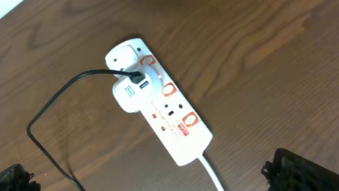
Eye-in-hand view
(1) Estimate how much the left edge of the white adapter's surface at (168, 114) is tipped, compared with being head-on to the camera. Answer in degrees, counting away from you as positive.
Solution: 4
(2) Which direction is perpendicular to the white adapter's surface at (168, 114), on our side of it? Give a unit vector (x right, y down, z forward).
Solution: (-0.07, -0.10, -0.99)
